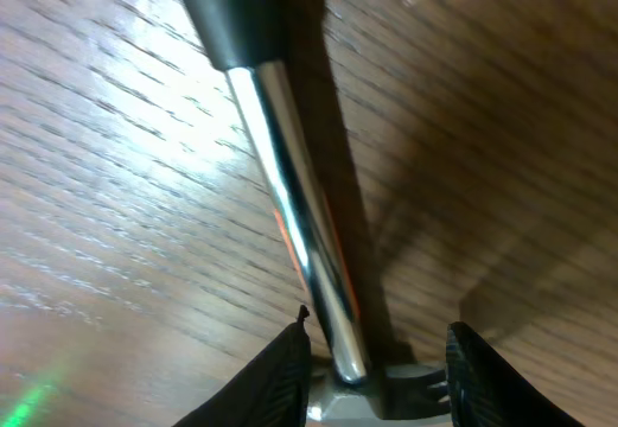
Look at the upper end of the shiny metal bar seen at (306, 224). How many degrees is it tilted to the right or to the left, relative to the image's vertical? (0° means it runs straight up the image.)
left by 19°

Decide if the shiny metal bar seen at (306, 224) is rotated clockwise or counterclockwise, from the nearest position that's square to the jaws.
CCW

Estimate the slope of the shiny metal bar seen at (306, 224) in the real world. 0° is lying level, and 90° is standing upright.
3°

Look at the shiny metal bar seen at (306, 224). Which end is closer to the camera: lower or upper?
upper

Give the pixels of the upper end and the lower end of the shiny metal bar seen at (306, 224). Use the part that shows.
(251, 64) and (360, 382)

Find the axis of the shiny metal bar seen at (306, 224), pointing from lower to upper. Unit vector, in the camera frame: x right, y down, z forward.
x=-0.27, y=-0.83, z=-0.48

